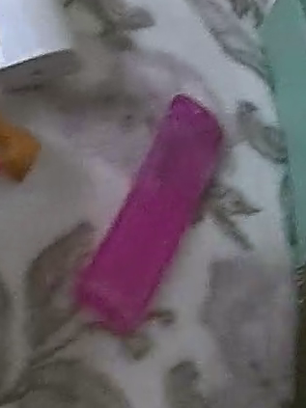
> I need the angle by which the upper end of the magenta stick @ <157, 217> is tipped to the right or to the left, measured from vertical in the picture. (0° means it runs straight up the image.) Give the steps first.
Ends: upper <205, 105>; lower <99, 324>
Result: 26 degrees right.
